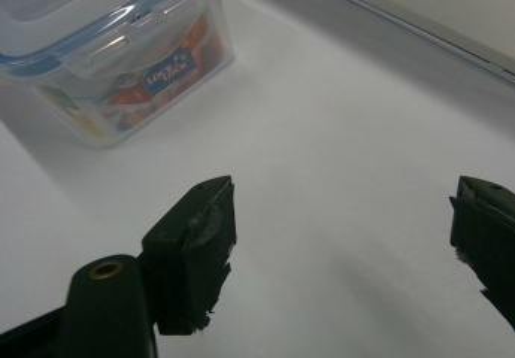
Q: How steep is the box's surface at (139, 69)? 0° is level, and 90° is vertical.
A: 89°
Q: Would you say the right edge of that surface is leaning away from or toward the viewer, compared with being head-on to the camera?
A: Away
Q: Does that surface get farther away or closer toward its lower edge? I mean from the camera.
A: Farther away
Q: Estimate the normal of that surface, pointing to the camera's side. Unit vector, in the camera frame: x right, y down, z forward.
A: [0.67, 0.56, -0.49]
